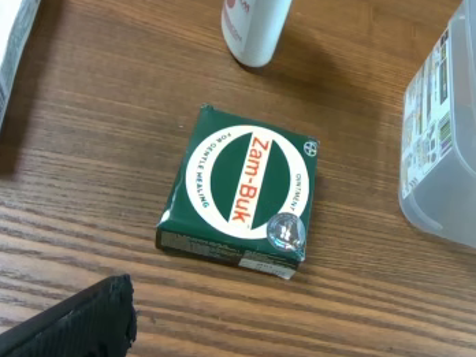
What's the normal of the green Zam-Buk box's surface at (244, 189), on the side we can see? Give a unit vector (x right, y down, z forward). [0.15, -0.43, -0.89]
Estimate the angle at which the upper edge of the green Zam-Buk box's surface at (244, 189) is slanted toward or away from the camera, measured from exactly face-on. away by 25°
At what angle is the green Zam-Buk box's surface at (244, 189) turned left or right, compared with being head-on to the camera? right by 10°
